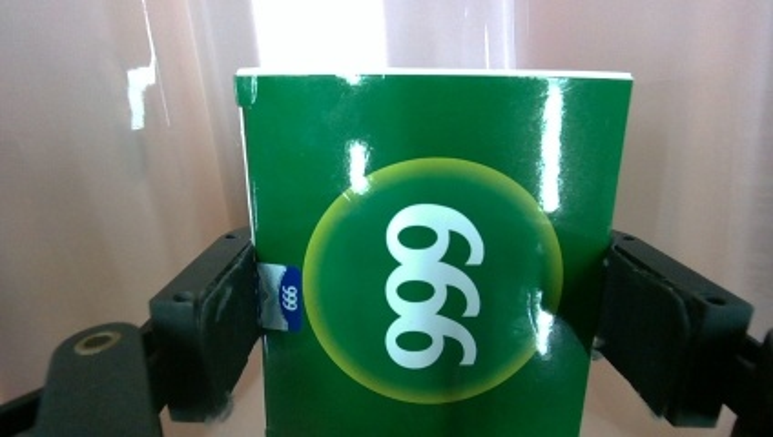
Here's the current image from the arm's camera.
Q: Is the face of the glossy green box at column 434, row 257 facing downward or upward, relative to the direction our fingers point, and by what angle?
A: up by 5°
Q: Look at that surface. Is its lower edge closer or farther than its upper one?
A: farther
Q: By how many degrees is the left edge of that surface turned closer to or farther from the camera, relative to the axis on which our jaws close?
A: farther by 2°
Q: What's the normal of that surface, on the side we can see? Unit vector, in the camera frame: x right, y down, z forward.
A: [-0.02, 0.23, -0.97]
